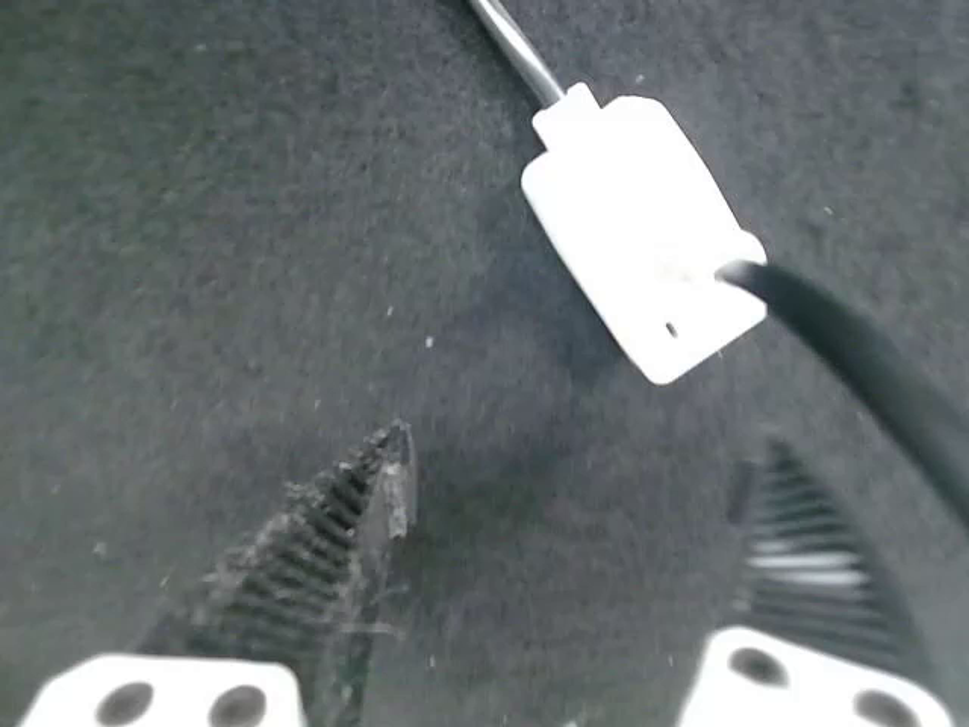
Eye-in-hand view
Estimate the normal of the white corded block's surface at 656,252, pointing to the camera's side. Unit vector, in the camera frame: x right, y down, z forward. [0.14, 0.26, -0.95]
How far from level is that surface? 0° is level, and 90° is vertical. 9 degrees.
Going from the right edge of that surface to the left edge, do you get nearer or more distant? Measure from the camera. Nearer.
